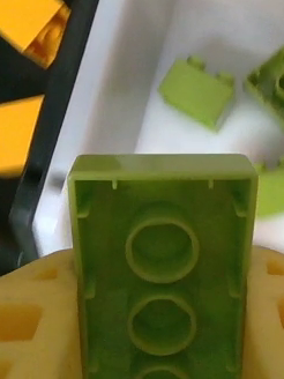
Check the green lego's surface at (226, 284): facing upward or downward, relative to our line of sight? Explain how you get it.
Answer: Normal (right, down, forward): [-0.03, 0.35, -0.94]
Result: Downward.
